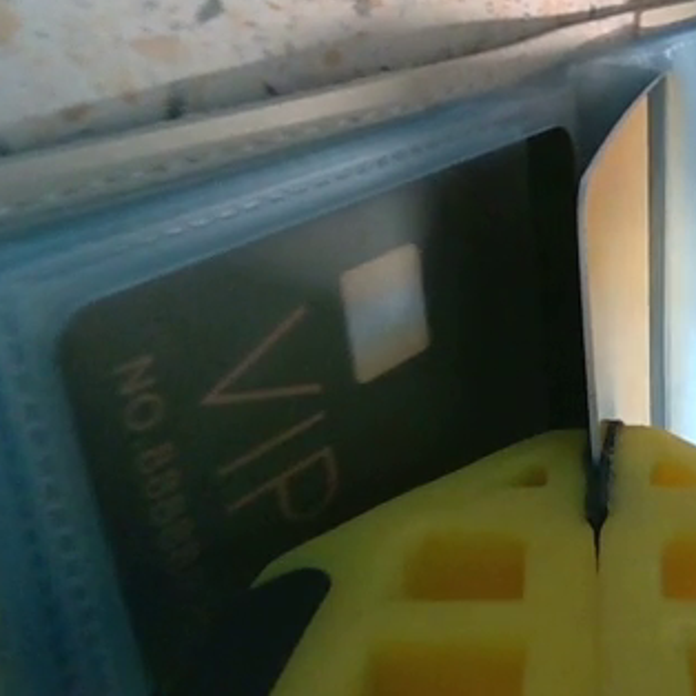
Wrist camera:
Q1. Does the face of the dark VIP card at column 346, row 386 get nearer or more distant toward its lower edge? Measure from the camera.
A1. More distant.

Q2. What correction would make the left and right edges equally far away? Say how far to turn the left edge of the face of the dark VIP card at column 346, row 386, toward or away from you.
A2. Turn it 40 deg away from me.

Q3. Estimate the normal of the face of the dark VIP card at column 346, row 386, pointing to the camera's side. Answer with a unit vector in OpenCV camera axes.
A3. x=0.60, y=0.30, z=-0.74

